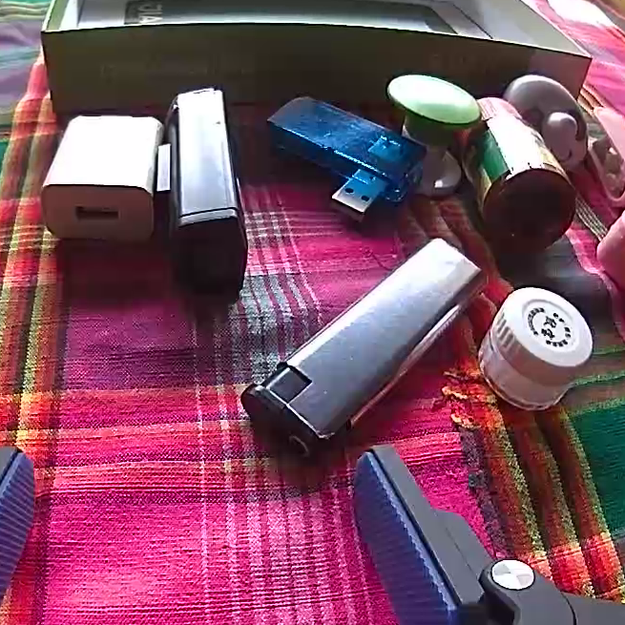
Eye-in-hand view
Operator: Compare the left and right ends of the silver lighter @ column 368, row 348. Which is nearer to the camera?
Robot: Left.
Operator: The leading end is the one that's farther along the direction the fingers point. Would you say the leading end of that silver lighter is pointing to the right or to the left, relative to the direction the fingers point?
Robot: Right.
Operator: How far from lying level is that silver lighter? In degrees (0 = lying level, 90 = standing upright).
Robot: 0 degrees.
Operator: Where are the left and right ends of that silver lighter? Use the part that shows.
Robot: column 265, row 437 and column 467, row 255
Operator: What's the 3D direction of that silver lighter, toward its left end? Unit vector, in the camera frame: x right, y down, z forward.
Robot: (-0.66, 0.51, -0.56)
